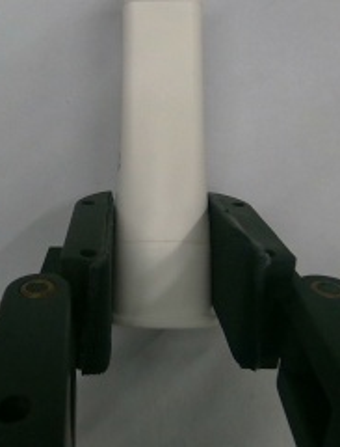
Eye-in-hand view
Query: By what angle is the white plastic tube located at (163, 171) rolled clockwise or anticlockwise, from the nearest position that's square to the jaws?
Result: Clockwise by 2°
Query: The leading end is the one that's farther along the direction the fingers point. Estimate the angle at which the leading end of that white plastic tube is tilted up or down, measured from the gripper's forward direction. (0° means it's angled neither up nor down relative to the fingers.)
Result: Up by 71°
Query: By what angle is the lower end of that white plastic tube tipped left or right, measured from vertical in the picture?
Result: Left by 1°
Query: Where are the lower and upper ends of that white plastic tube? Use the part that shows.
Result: (159, 327) and (167, 0)
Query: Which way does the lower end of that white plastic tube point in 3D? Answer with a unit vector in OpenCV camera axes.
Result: [-0.02, 1.00, -0.04]
